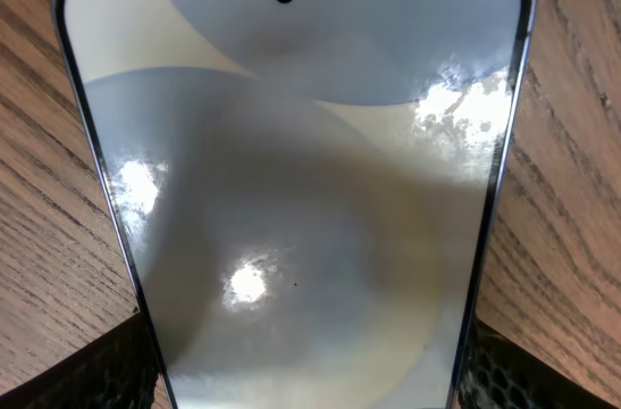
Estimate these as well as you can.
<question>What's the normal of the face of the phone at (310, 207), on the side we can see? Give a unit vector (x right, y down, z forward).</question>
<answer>(-0.06, 0.39, -0.92)</answer>
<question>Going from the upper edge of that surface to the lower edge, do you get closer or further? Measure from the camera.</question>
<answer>further</answer>
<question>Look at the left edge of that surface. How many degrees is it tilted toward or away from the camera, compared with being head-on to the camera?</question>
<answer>away by 4 degrees</answer>
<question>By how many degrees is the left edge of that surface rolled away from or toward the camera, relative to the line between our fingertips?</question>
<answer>away by 3 degrees</answer>
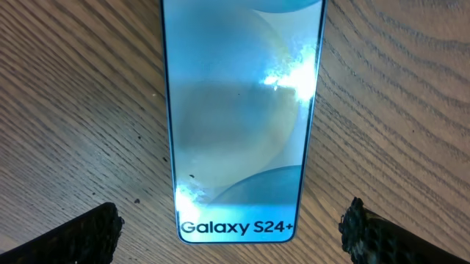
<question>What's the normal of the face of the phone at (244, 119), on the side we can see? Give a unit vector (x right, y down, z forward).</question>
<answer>(0.04, 0.34, -0.94)</answer>
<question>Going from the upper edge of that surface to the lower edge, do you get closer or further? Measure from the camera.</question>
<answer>further</answer>
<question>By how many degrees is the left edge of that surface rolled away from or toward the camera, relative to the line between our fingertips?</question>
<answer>toward by 3 degrees</answer>
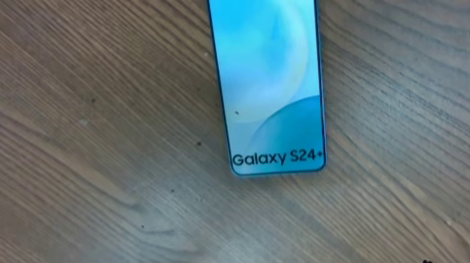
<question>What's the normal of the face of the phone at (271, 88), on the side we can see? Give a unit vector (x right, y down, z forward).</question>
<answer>(-0.22, 0.18, -0.96)</answer>
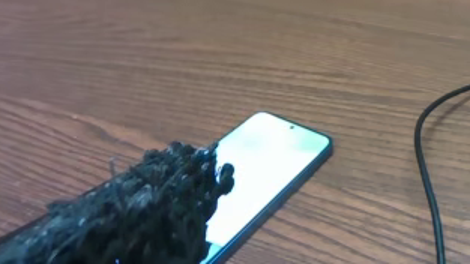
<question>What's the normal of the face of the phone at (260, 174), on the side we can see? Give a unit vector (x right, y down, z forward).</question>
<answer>(-0.19, -0.76, -0.62)</answer>
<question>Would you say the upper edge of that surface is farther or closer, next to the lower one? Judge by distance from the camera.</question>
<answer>farther</answer>
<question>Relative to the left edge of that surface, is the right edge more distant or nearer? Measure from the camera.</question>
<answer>nearer</answer>
